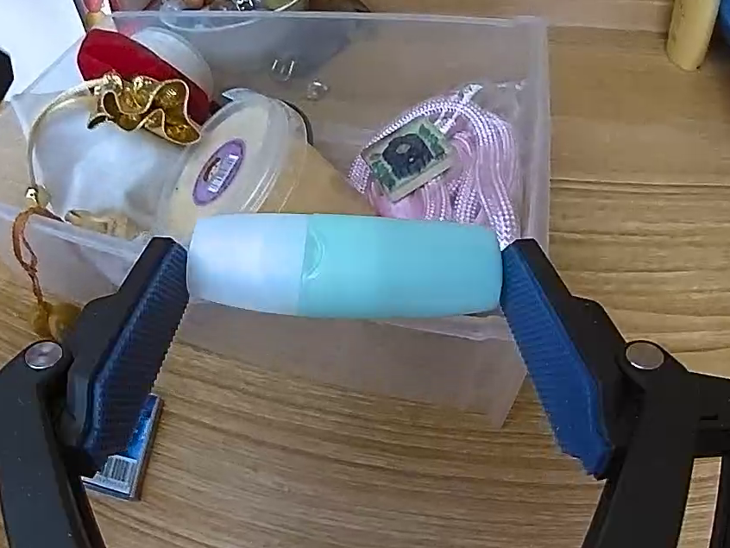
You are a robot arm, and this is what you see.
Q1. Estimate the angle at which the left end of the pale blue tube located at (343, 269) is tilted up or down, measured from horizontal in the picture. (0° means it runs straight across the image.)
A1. up by 2°

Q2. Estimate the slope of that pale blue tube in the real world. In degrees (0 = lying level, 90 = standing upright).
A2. 6°

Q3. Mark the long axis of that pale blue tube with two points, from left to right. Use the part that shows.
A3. (183, 260) and (502, 268)

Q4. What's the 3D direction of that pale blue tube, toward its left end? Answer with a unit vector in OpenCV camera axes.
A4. x=-1.00, y=-0.02, z=-0.02

